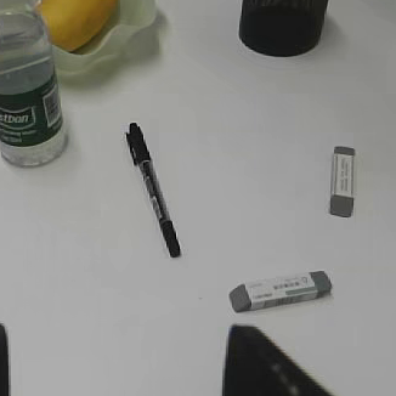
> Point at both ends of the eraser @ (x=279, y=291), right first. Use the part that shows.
(x=331, y=283) and (x=230, y=299)
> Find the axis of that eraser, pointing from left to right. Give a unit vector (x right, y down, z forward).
x=0.96, y=-0.15, z=0.22
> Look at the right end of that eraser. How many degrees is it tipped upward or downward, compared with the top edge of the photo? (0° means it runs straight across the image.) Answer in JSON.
{"direction": "up", "degrees": 9}
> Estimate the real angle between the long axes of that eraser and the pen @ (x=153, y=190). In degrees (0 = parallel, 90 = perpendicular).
87 degrees.
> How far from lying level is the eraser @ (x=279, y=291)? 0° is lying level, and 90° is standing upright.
1 degree.
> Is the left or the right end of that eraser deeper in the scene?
Right.
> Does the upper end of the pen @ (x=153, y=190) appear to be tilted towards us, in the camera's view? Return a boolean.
False
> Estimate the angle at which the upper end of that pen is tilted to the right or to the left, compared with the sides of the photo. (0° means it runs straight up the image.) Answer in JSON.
{"direction": "left", "degrees": 20}
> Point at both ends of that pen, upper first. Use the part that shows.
(x=129, y=124) and (x=178, y=256)
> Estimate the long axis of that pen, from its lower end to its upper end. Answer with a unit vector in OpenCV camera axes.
x=-0.31, y=-0.72, z=0.63
